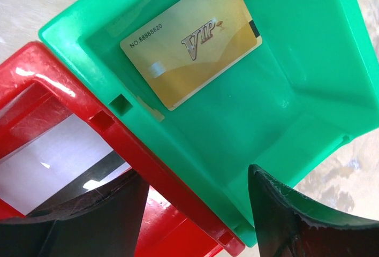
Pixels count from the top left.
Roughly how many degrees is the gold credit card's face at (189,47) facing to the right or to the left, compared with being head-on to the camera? 14 deg to the right.
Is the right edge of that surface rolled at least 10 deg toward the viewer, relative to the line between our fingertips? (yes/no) No.
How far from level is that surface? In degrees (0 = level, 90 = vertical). 1 deg.
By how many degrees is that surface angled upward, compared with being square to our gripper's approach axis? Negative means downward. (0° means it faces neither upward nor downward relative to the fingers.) 31
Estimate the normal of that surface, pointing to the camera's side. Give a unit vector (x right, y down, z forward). [0.25, 0.27, -0.93]
